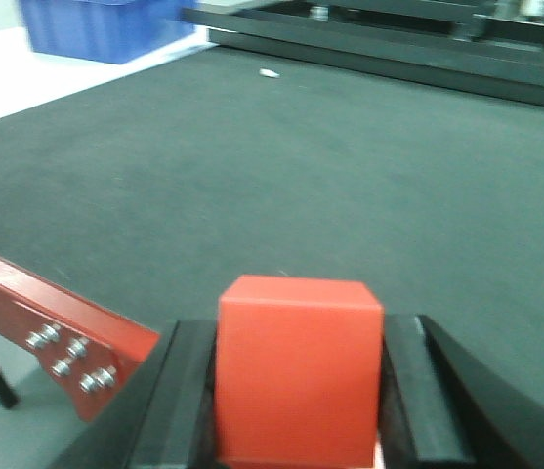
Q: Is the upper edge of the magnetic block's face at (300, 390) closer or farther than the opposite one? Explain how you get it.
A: Normal (right, down, forward): x=0.00, y=0.15, z=-0.99
Result: closer
